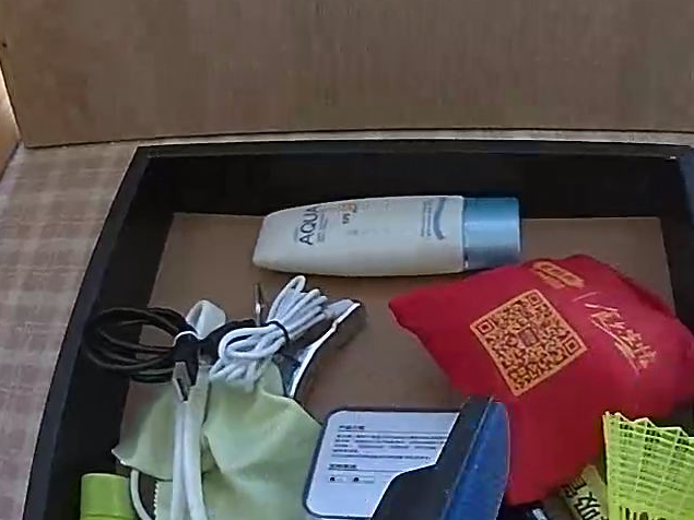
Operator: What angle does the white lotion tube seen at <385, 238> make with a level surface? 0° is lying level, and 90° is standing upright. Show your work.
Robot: Ends: left <252, 245>; right <520, 232>
Axis, right to left (right, down, forward): [-0.97, 0.05, 0.25]
Up: [-0.17, -0.60, -0.78]
Result: 3°
